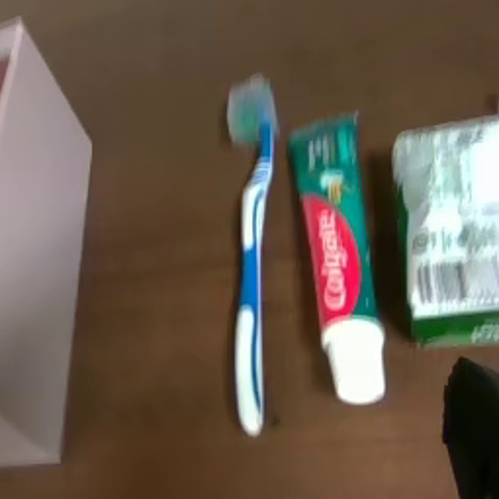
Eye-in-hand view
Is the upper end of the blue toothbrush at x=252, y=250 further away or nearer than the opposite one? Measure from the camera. Further away
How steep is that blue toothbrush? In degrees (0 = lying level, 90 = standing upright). 0 deg
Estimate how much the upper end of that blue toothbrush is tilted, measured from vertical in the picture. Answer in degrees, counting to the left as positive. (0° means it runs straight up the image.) -2
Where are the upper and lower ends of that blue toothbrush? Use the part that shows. x=259, y=75 and x=245, y=434
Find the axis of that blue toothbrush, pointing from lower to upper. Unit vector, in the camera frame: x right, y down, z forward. [0.04, -0.81, 0.59]
